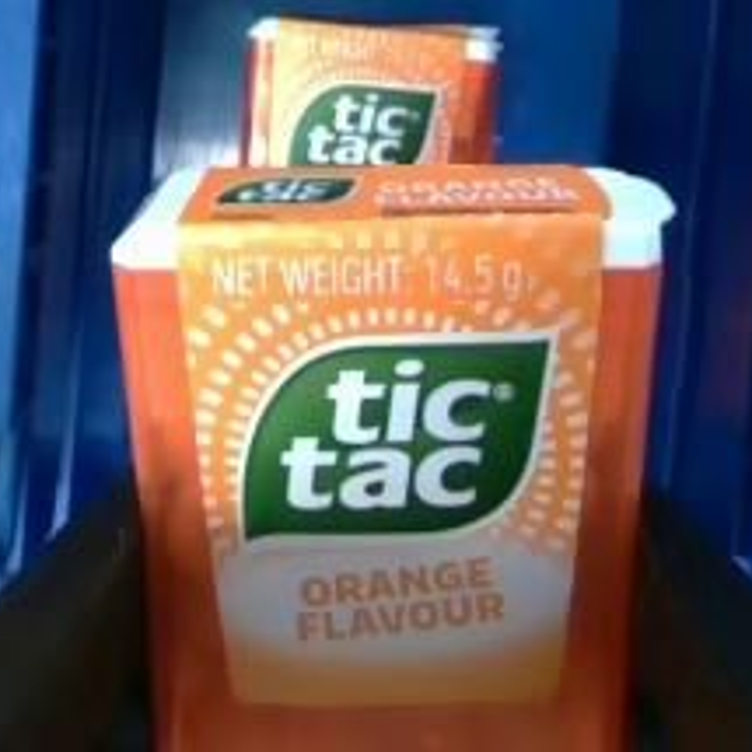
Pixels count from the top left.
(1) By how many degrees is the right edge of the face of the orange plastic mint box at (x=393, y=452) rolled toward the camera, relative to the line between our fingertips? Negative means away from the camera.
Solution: -2
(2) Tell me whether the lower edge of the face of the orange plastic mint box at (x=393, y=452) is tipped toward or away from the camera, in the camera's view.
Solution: Away from the camera.
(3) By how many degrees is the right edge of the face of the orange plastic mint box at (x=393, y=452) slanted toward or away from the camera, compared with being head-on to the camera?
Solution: 1° toward the camera.
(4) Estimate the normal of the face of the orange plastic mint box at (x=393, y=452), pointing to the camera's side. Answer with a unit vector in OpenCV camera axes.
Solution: [-0.02, 0.34, -0.94]
